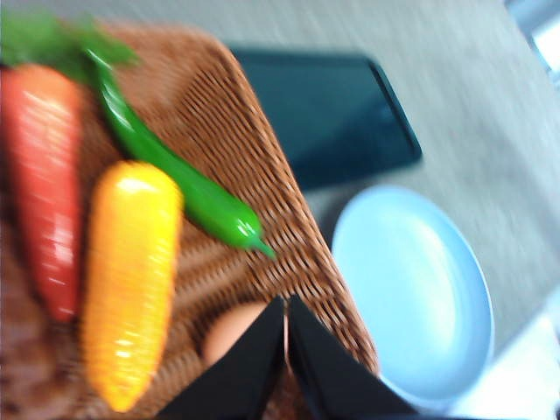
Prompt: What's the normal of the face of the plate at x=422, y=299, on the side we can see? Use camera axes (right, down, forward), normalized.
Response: x=0.47, y=-0.37, z=-0.80

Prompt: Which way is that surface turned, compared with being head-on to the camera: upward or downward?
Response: Upward

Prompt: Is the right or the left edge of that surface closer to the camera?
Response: The left edge

